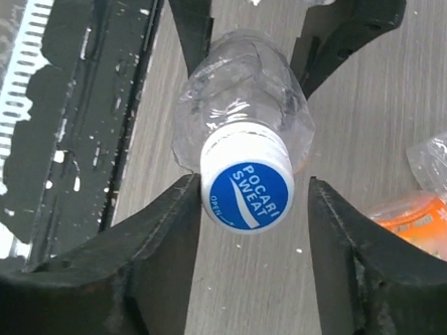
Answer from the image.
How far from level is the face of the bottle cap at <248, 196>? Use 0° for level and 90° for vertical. 31 degrees.
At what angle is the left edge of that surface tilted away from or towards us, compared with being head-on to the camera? 3 degrees towards.
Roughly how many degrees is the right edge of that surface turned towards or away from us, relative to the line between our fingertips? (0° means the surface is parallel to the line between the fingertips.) 4 degrees away.
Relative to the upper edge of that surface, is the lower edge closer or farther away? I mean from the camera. Farther away.
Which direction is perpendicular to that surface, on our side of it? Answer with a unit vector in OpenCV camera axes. [0.00, 0.41, -0.91]
